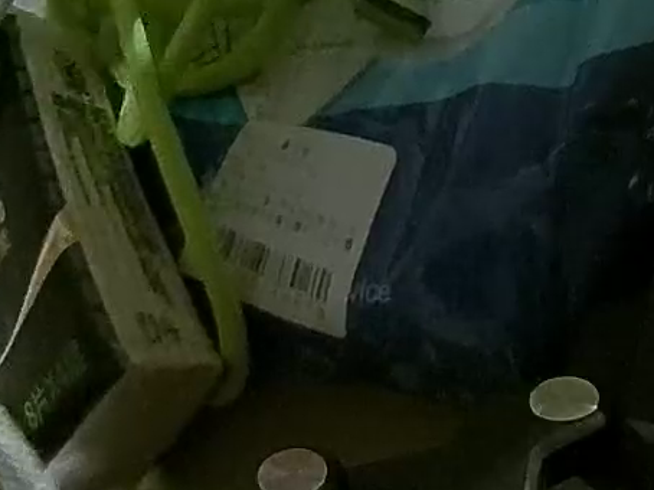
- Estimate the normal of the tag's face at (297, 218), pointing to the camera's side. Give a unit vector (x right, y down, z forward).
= [-0.56, -0.25, -0.79]
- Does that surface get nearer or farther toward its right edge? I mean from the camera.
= Nearer
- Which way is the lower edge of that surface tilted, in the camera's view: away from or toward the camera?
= Toward
